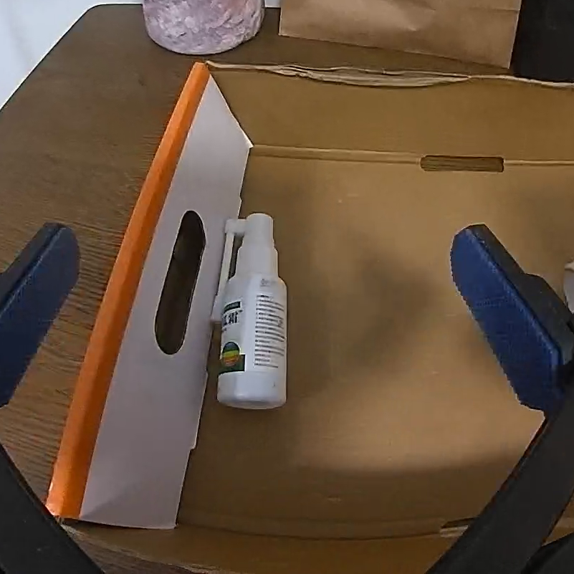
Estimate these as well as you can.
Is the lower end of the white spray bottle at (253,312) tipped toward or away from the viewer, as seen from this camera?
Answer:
toward the viewer
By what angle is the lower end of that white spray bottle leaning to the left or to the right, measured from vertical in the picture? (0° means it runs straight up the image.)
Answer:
2° to the right
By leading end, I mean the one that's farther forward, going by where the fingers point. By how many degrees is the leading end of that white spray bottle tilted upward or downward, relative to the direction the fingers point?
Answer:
21° upward
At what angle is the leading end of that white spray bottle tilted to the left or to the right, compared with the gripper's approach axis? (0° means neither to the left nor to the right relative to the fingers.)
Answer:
2° to the left
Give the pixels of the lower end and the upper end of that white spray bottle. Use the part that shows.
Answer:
(256,409) and (250,213)
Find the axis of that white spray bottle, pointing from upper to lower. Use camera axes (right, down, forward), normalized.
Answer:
[0.07, 0.87, -0.49]
